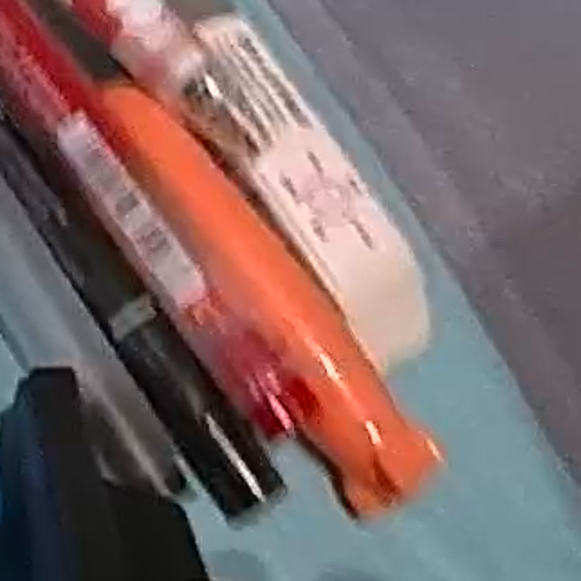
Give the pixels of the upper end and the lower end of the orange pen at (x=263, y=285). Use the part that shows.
(x=115, y=75) and (x=404, y=496)
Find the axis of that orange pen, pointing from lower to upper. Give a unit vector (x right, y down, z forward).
x=-0.57, y=-0.81, z=0.11
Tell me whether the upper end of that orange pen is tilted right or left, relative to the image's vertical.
Left.
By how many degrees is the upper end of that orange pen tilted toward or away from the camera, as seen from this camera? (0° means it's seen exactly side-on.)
8° away.
